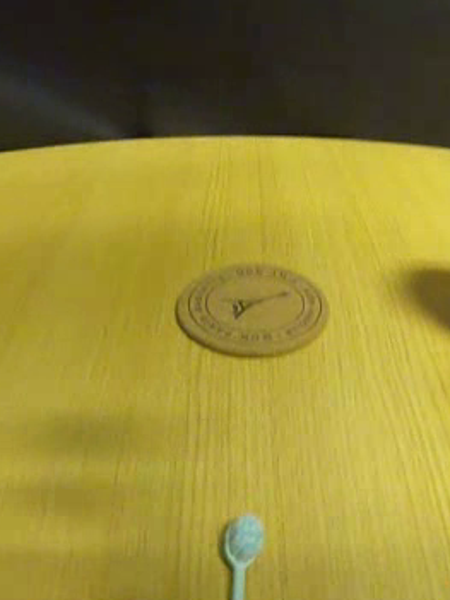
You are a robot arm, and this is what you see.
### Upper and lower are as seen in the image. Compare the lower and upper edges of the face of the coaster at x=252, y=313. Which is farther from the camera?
The upper edge.

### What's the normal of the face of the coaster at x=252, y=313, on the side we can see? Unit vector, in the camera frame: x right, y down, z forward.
(-0.02, -0.79, -0.61)

